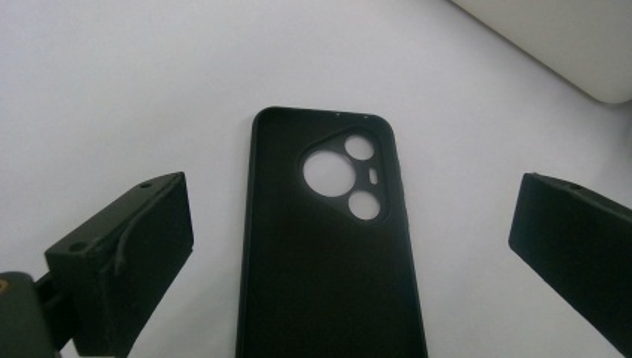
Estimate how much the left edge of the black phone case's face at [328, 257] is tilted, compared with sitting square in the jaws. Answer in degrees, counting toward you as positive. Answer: 9
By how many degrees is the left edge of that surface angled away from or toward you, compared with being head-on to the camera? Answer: 12° toward
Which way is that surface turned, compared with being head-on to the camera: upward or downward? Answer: Up
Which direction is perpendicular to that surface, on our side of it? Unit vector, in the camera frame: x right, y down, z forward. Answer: [0.16, -0.48, -0.86]
